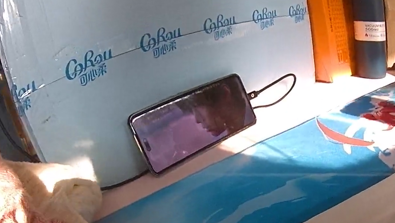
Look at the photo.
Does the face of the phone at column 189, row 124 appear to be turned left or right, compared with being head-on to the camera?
Right.

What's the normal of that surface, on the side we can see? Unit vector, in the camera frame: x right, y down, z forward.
x=0.43, y=-0.18, z=-0.88

